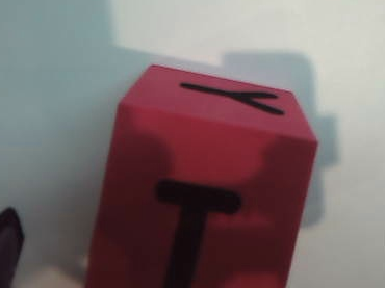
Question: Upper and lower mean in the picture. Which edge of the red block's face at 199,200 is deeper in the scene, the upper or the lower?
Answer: the lower edge

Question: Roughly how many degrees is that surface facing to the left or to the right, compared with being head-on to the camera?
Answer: to the left by 3 degrees

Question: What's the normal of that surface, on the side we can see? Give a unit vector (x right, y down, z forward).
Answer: [-0.06, 0.31, -0.95]

